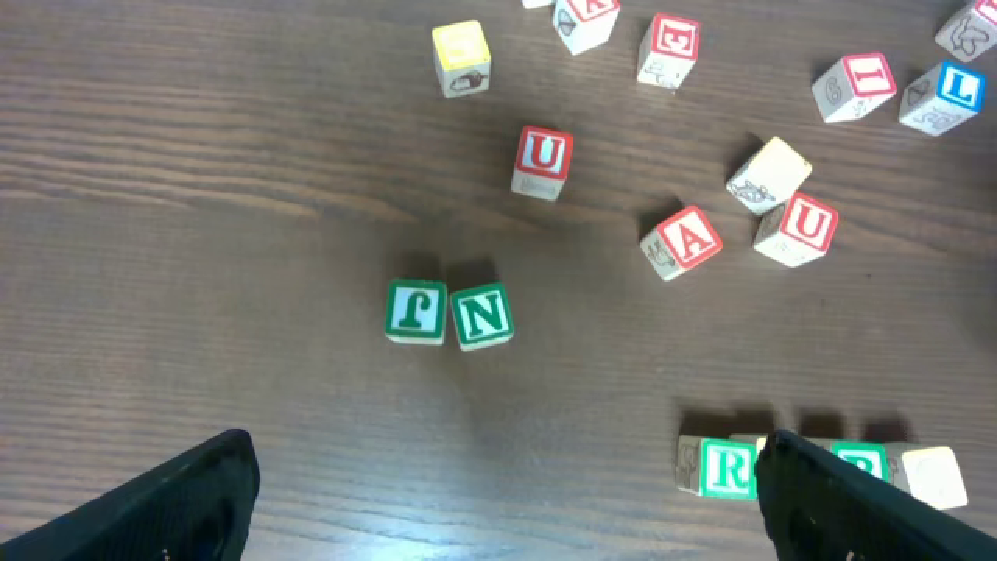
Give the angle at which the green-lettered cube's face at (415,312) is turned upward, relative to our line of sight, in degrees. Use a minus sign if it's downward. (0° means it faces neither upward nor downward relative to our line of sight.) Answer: 10
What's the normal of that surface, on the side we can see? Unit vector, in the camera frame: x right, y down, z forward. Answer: [0.07, -0.24, -0.97]
